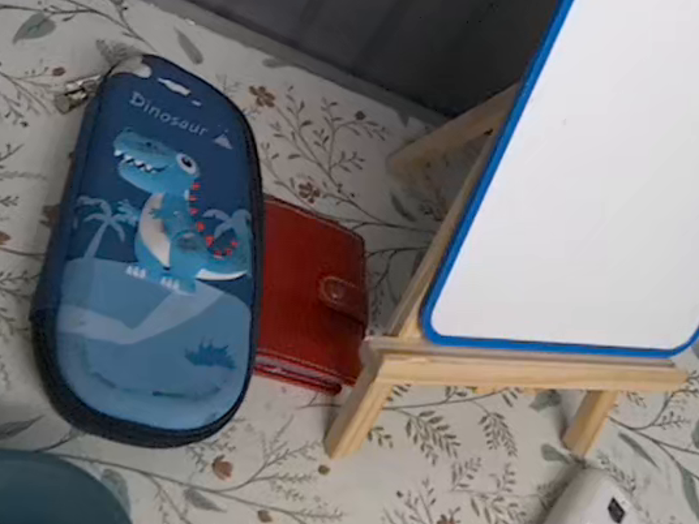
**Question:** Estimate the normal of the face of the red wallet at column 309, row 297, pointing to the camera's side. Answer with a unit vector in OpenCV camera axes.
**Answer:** (0.51, -0.50, -0.70)

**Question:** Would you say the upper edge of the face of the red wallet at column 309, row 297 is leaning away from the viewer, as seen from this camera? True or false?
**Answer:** True.

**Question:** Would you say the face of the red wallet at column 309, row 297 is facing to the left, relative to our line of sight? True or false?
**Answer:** False.

